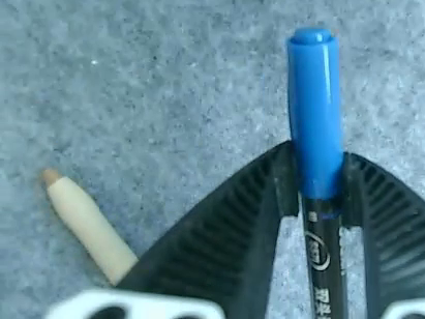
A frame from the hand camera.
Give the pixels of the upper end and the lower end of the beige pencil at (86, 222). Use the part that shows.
(45, 169) and (127, 274)

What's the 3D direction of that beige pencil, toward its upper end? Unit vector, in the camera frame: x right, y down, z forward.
(-0.62, -0.78, 0.05)

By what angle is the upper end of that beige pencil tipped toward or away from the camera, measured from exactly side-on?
6 degrees away

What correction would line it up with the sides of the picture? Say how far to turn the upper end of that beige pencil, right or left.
turn it 38 degrees right

